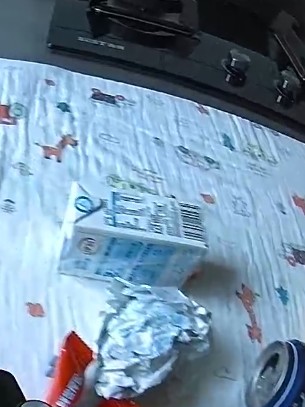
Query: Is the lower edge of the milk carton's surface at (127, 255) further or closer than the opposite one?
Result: further
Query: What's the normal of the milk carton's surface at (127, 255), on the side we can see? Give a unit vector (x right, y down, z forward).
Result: (0.08, 0.75, -0.66)
